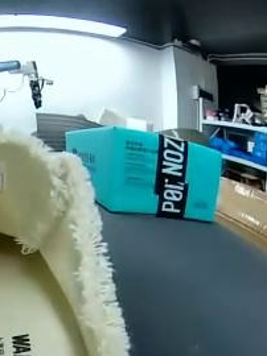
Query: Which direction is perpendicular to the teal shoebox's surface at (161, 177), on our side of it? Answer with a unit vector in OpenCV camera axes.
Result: (0.42, 0.15, -0.89)
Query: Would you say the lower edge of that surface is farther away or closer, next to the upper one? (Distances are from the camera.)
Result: farther away
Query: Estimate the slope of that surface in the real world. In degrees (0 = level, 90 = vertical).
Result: 90°
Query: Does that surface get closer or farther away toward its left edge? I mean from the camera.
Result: closer
